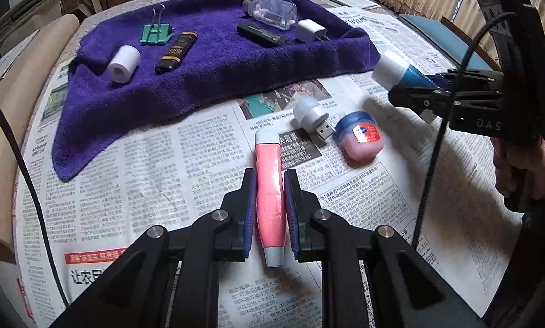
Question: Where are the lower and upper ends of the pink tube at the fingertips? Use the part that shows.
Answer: [274, 267] and [265, 128]

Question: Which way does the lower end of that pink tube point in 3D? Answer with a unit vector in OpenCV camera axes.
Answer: x=0.07, y=0.93, z=-0.37

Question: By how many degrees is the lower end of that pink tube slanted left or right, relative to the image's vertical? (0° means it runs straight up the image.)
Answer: 4 degrees right.

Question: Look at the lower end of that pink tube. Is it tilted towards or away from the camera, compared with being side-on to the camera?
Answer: Towards the camera.

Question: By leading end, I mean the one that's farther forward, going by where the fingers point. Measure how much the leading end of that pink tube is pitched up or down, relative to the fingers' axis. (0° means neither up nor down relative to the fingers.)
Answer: 41 degrees up.

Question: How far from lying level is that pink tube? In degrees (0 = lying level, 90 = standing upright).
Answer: 5 degrees.

